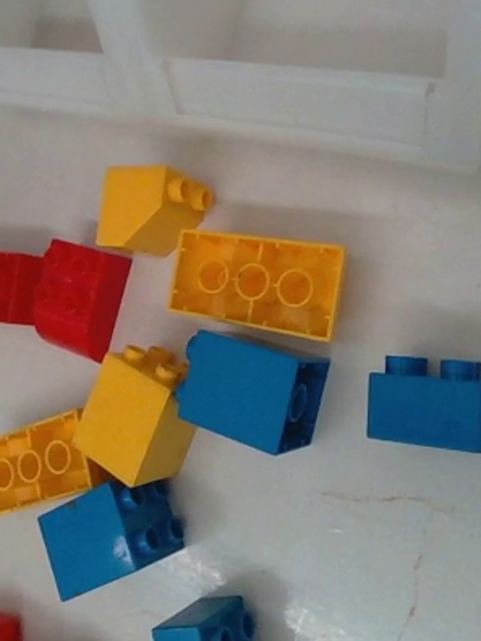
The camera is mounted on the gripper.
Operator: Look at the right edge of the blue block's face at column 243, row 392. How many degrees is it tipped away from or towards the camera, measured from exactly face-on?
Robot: towards the camera by 26 degrees
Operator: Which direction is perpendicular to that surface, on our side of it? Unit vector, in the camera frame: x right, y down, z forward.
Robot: (-0.45, -0.06, -0.89)
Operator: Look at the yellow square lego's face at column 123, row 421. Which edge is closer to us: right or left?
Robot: the right edge
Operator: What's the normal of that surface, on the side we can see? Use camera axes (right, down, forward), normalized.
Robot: (-0.43, -0.06, -0.90)
